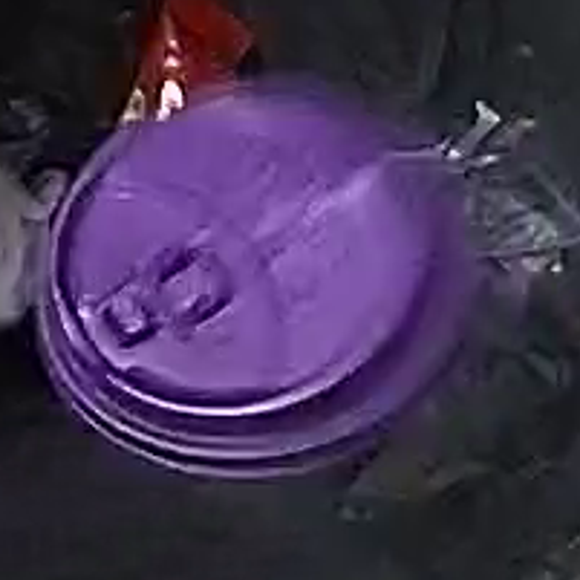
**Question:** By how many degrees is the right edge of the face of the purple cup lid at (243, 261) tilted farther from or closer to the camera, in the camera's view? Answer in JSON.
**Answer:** {"direction": "closer", "degrees": 4}

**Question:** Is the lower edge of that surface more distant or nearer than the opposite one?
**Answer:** nearer

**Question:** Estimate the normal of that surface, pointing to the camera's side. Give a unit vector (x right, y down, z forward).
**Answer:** (-0.05, -0.26, -0.96)

